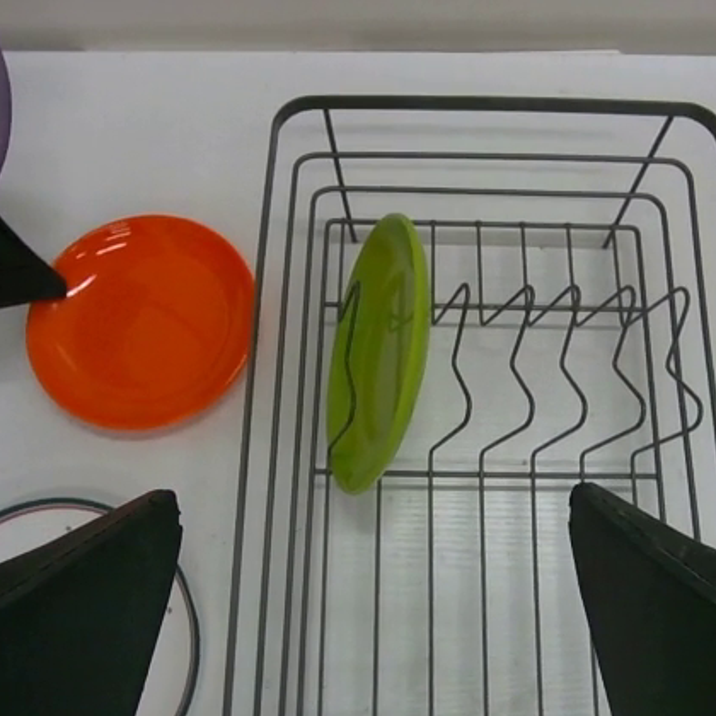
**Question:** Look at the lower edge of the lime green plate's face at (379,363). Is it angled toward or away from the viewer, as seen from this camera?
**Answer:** Toward.

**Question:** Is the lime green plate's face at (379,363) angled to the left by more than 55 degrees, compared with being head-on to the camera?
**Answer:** Yes.

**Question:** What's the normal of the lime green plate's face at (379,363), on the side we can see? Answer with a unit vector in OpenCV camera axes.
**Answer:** (-0.94, -0.17, -0.30)

